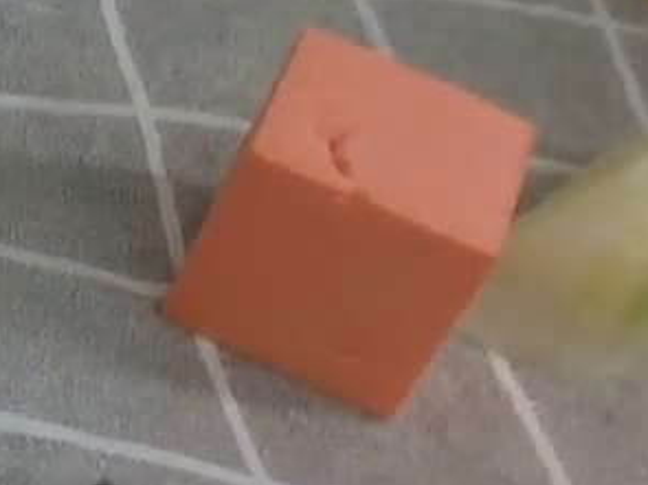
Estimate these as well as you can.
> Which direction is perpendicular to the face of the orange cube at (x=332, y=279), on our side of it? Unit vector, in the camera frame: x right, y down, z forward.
(-0.15, 0.54, -0.83)
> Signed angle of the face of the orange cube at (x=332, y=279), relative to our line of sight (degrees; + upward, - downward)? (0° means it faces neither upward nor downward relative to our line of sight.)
-34
